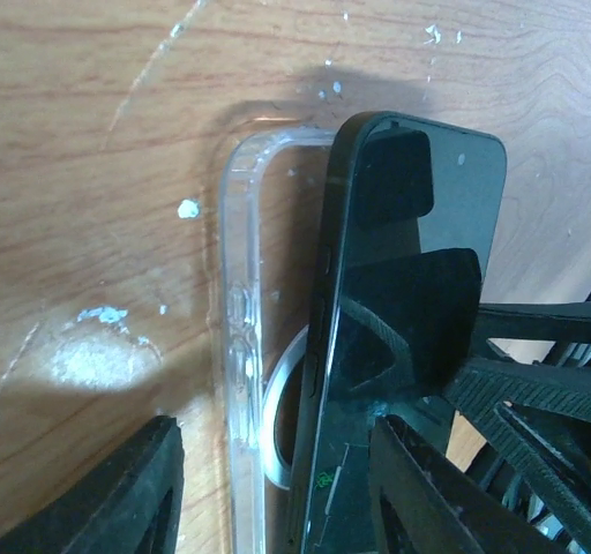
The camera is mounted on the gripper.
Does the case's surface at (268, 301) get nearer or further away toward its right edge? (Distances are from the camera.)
further away
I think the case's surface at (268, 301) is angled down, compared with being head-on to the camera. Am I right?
yes
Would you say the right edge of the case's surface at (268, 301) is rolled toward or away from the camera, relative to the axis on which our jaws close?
away
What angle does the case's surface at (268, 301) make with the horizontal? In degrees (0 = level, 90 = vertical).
1°
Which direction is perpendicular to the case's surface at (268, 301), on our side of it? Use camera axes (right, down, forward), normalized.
x=0.75, y=0.16, z=-0.65
